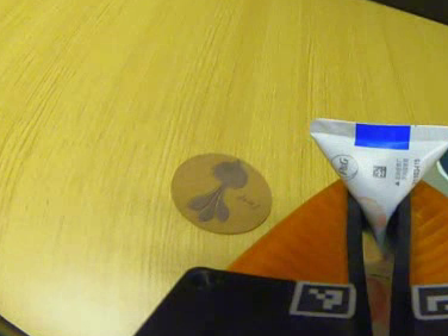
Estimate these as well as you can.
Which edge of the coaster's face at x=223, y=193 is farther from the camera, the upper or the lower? the upper edge
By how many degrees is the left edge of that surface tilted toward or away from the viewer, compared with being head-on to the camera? 7 degrees toward the viewer
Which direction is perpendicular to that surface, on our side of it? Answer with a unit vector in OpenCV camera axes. [0.13, -0.45, -0.88]
